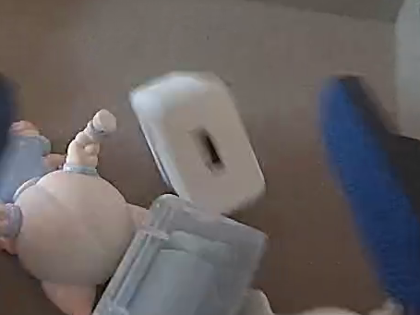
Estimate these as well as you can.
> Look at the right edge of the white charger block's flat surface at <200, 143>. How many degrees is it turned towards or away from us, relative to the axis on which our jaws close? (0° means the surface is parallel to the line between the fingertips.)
Away from us by 17°
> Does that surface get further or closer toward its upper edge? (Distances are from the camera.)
Further
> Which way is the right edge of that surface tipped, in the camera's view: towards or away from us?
Away from us
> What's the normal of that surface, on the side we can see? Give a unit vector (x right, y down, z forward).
(0.36, -0.13, -0.92)
